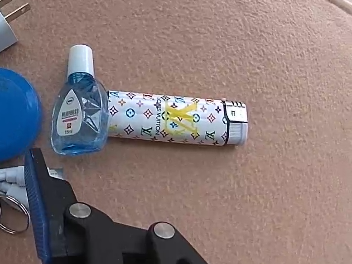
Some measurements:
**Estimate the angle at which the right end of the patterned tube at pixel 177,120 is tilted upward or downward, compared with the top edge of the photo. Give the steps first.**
Ends: right 248,126; left 105,112
Result: 5 degrees down

